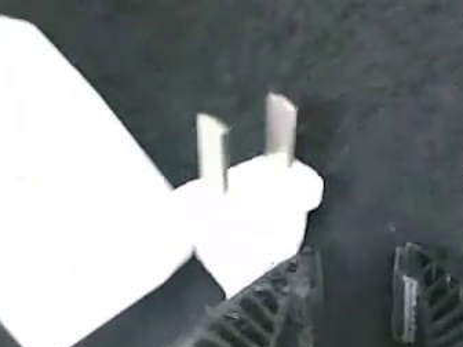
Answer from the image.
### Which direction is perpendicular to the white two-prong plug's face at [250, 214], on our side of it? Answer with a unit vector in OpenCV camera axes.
[-0.18, 0.26, -0.95]

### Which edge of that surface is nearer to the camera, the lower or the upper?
upper

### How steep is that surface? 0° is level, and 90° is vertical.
1°

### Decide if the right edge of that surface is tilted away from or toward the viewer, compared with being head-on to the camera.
toward

